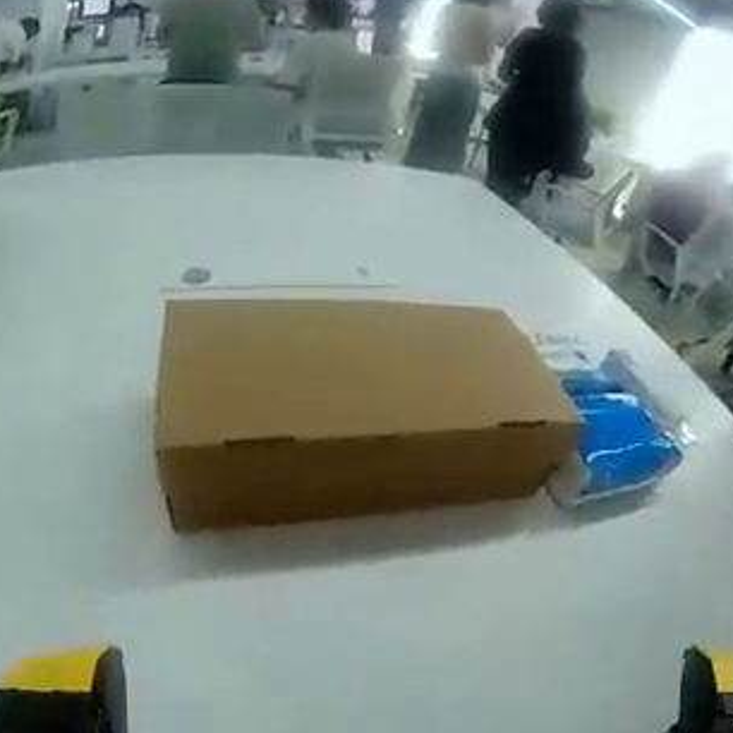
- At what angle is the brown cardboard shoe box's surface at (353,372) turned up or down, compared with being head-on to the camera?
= 51 degrees up.
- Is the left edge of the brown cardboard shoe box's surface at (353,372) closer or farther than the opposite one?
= Closer.
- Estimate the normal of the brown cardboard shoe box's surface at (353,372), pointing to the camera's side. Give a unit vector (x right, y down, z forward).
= x=0.19, y=-0.77, z=-0.61
